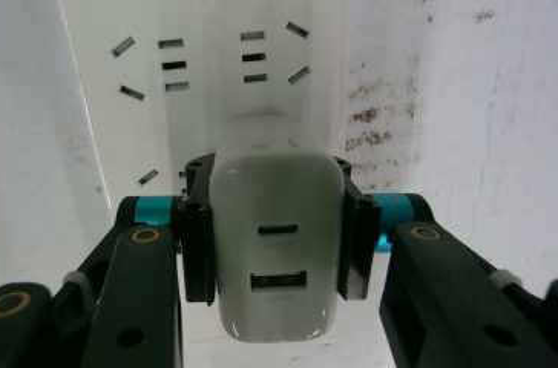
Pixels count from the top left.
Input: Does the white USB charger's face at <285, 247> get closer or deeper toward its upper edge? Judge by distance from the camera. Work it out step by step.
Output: Normal (right, down, forward): [0.19, 0.27, -0.94]
Result: Closer.
